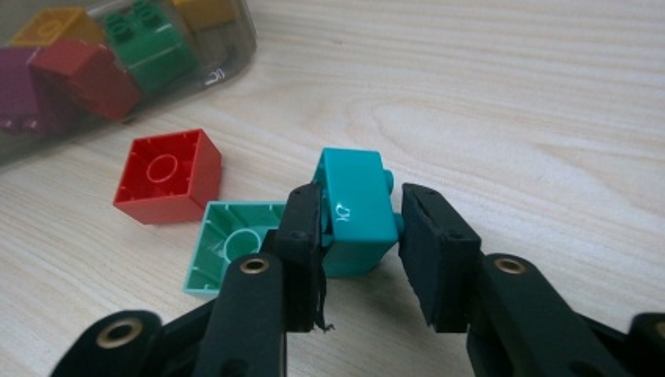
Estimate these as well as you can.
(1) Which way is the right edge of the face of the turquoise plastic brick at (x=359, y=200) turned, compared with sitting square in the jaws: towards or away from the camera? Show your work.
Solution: Normal (right, down, forward): x=0.16, y=-0.56, z=-0.81
Line between the fingertips: x=1.00, y=0.01, z=0.01
Result: Away from the camera
